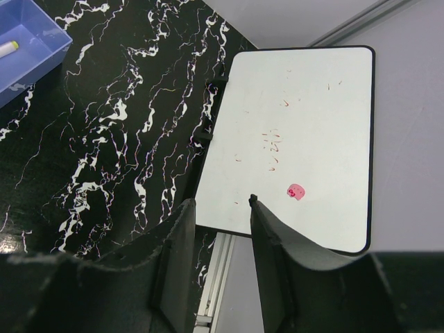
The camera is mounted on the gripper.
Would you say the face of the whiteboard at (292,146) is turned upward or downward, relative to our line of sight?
upward
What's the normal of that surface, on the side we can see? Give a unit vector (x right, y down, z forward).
[-0.28, -0.42, -0.87]
